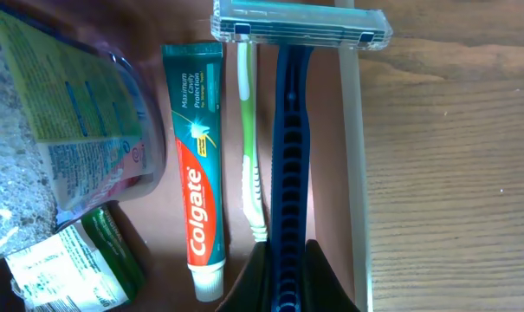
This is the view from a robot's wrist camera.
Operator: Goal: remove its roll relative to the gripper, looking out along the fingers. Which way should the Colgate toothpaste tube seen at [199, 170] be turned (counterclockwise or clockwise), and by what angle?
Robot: Turn it CW by 6°.
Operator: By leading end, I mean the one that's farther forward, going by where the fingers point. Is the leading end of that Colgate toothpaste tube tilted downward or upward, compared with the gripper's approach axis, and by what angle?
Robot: Up by 64°.
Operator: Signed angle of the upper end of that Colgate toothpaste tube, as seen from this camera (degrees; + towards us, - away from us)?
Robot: 2
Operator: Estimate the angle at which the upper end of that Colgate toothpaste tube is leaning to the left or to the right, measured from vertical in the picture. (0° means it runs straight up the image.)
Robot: Left by 5°.
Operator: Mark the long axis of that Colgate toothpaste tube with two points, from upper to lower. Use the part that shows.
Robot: [188, 42] and [211, 300]
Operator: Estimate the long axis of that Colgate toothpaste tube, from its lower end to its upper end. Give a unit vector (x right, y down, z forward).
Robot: x=-0.09, y=-1.00, z=0.00
